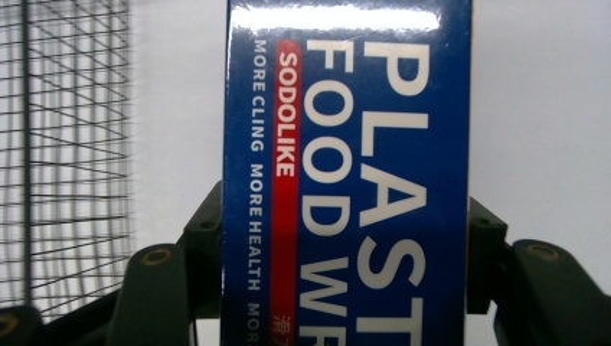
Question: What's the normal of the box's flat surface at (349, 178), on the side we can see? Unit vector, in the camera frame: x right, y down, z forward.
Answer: x=-0.02, y=0.00, z=-1.00

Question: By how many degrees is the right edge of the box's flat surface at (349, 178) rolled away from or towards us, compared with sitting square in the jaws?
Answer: towards by 2 degrees

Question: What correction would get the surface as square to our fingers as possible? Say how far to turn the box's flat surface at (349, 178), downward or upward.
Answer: turn it down by 18 degrees

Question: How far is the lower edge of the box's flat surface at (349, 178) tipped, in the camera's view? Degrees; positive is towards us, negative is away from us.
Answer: -1

